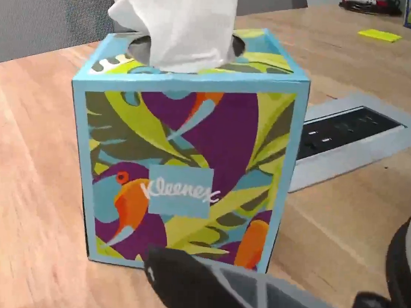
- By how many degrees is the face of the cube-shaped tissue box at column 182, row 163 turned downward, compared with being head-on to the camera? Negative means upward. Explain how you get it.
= Normal (right, down, forward): x=0.04, y=0.47, z=-0.88
Result: 29
